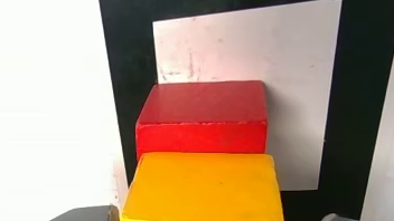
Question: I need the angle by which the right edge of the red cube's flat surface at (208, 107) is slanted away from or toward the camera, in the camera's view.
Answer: toward by 1 deg

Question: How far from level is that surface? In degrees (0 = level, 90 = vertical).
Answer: 89 deg

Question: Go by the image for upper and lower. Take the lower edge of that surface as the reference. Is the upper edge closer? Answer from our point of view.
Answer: no

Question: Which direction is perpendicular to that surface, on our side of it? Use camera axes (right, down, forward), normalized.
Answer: (-0.02, -0.94, -0.35)

